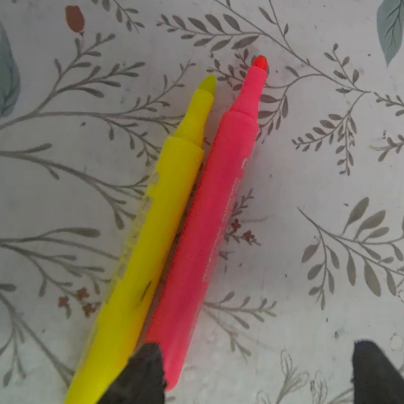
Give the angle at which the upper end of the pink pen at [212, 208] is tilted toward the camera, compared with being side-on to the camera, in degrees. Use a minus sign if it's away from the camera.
0

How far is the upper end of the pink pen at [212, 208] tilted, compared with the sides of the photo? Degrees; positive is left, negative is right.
-18

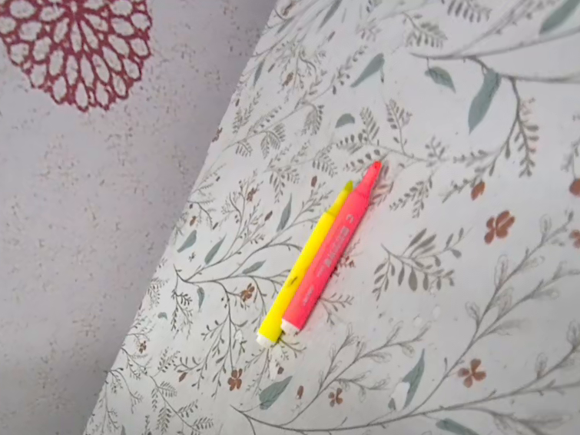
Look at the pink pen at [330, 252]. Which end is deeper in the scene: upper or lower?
the upper end

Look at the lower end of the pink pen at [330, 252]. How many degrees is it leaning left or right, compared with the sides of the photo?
29 deg left

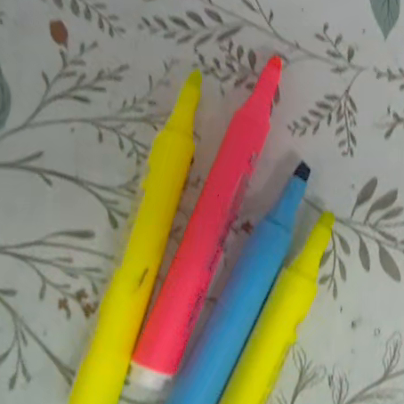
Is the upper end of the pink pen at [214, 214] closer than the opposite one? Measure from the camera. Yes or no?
no

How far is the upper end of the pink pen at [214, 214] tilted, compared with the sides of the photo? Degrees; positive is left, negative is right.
-22

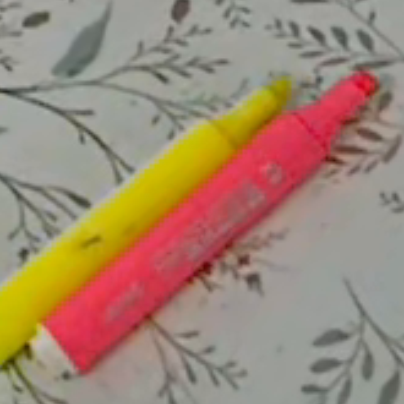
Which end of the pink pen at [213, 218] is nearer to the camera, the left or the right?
the left end

